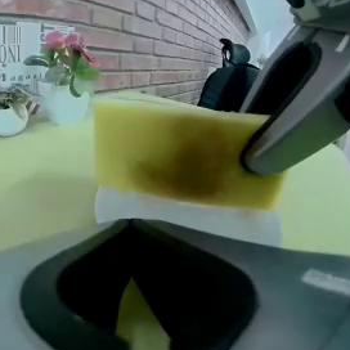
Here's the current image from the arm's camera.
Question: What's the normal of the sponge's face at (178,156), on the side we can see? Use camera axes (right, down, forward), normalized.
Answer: [-0.02, 0.47, -0.88]

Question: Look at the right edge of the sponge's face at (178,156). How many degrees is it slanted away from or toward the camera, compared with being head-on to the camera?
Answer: 0 degrees

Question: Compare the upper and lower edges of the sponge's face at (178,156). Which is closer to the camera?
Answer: the upper edge

